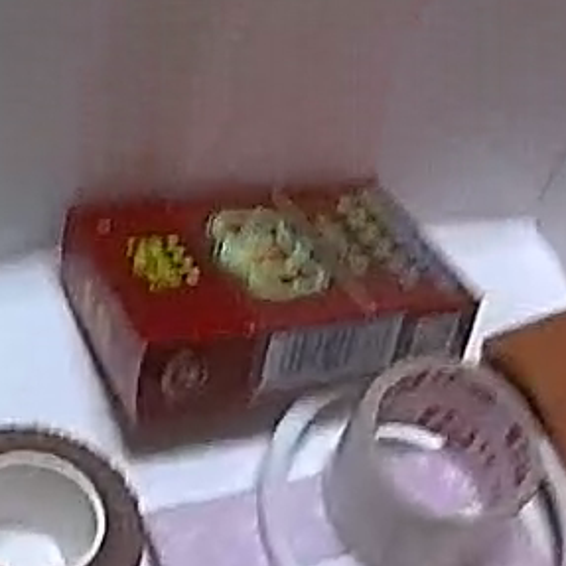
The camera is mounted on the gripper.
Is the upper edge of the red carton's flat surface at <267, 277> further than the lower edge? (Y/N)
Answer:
Y
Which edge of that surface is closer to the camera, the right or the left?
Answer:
Left.
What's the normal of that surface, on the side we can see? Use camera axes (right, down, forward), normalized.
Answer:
[0.19, -0.78, -0.60]
